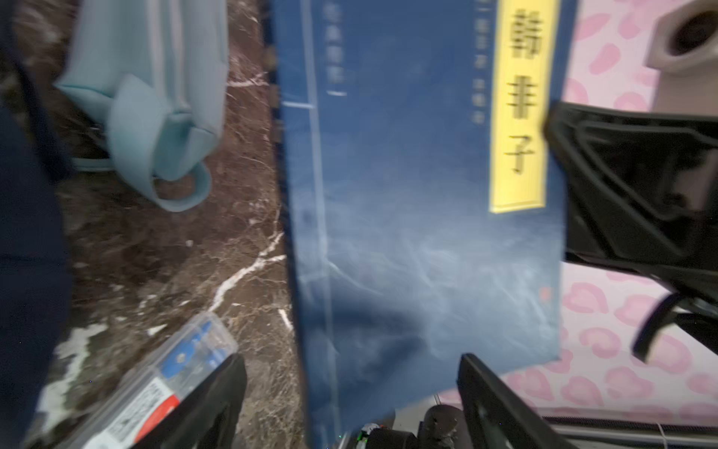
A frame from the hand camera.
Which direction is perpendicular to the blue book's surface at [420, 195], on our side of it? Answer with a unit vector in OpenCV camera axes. (0.35, 0.13, -0.93)
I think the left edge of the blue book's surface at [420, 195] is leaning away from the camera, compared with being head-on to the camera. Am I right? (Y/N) N
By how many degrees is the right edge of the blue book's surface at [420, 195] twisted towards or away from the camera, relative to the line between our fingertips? away by 18°
